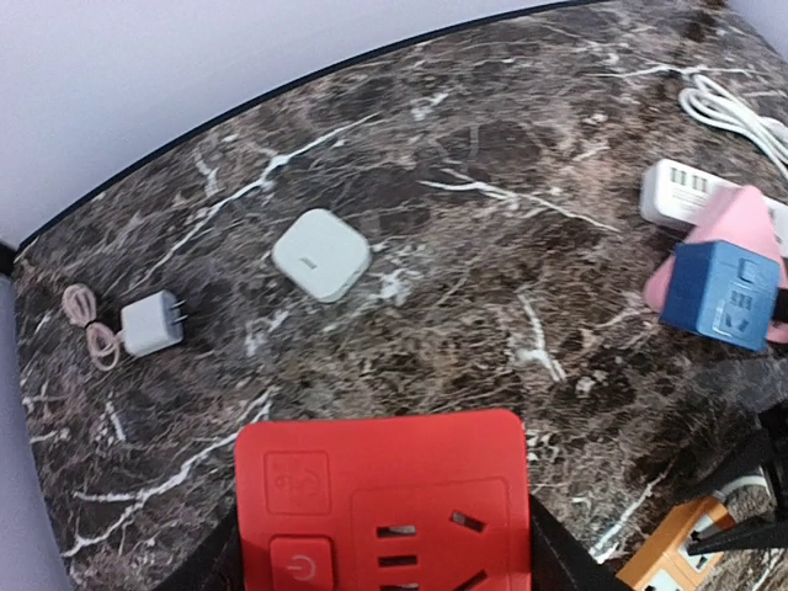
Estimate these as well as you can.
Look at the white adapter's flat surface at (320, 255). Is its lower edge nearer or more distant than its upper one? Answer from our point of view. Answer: Nearer.
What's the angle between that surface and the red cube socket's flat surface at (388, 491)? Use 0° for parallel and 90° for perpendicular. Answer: 7 degrees.
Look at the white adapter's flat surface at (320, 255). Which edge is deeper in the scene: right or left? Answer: Left.
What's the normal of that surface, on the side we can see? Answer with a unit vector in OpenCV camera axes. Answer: (-0.08, -0.27, -0.96)
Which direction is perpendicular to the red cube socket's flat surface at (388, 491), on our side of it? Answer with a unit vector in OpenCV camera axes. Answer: (0.04, -0.27, -0.96)
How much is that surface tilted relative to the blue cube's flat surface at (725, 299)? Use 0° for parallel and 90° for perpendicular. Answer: 24 degrees.
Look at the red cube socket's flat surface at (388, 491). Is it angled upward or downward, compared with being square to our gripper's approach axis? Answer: Up.
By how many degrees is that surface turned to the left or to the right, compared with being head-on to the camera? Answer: Right by 2 degrees.
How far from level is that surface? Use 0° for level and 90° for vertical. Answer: 7 degrees.
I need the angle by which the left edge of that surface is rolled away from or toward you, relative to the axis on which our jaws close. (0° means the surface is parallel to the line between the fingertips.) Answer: Toward by 2 degrees.
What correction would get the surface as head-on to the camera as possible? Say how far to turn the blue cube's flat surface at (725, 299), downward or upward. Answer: Turn it up by 4 degrees.
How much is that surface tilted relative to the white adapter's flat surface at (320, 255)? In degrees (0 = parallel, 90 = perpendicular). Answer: 20 degrees.
